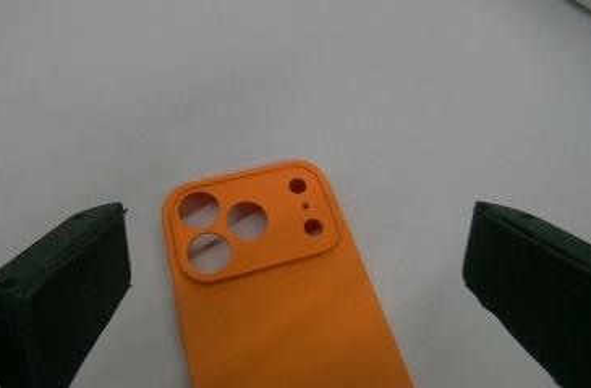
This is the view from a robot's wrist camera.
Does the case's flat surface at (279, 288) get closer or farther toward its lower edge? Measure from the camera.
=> Closer.
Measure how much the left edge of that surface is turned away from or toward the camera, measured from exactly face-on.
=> Toward the camera by 6 deg.
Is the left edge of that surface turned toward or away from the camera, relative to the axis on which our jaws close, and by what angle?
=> Toward the camera by 3 deg.
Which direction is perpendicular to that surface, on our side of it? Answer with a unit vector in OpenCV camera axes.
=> x=0.15, y=-0.43, z=-0.89
